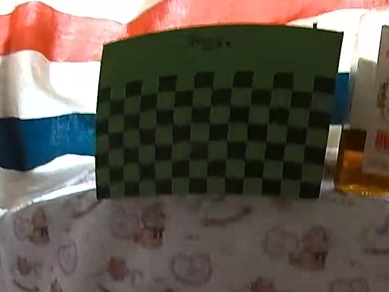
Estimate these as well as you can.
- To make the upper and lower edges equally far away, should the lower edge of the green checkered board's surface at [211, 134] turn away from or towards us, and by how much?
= 0°
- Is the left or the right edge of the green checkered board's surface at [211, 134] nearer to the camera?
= Right
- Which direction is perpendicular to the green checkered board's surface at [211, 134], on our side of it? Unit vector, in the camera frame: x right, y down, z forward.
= x=-0.26, y=0.04, z=-0.96
